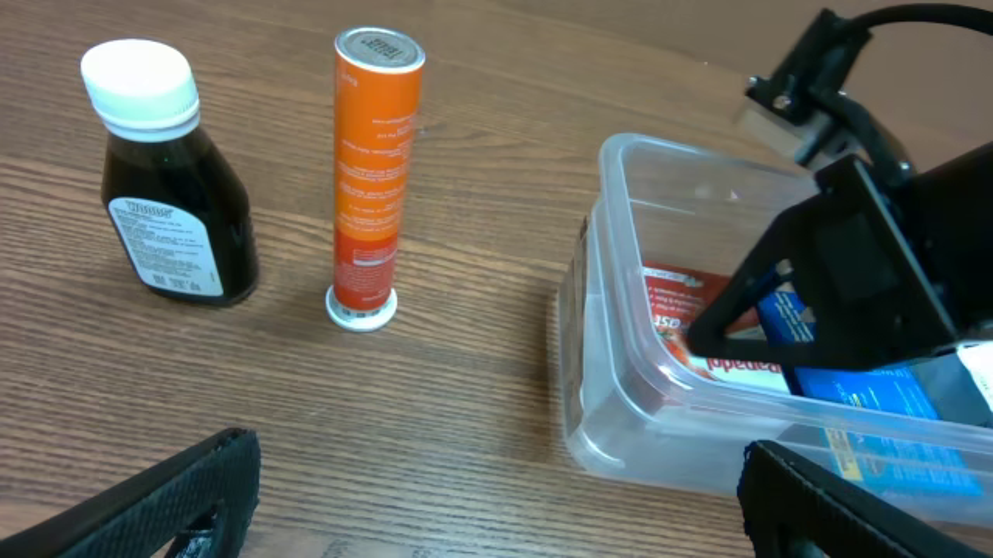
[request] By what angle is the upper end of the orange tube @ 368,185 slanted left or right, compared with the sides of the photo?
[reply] 6° right
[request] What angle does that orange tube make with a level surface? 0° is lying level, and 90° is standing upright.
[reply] 88°
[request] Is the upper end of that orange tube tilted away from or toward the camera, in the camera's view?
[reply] Toward the camera
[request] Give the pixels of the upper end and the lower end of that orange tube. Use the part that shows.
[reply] 384,29 and 353,329
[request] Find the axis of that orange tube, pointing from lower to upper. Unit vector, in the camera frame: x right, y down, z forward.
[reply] (0.26, -0.63, -0.73)
